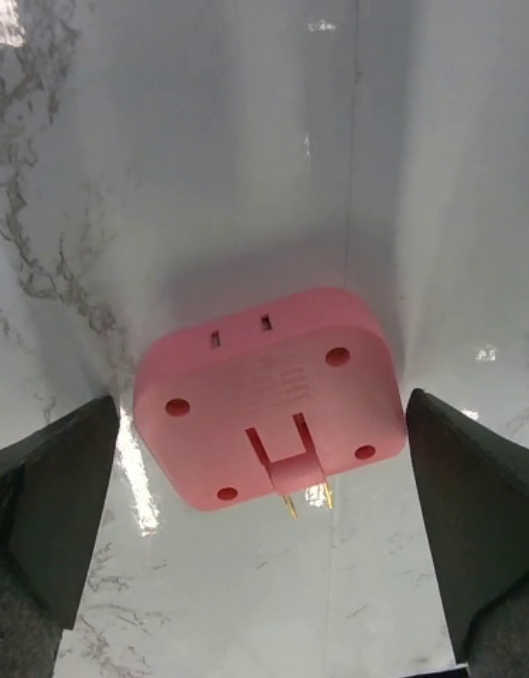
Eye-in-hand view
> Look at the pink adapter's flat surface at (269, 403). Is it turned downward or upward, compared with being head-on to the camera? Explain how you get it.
Normal (right, down, forward): [0.11, 0.57, -0.81]
Result: Down
